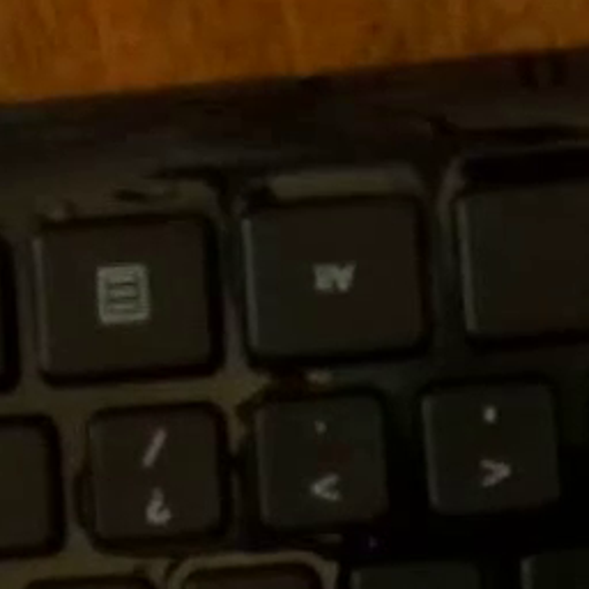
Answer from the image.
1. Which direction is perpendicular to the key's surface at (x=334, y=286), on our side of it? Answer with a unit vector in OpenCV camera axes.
[-0.13, -0.15, -0.98]
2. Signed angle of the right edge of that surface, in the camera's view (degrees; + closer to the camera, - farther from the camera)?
6
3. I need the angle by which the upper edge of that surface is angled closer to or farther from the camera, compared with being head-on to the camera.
9° farther from the camera
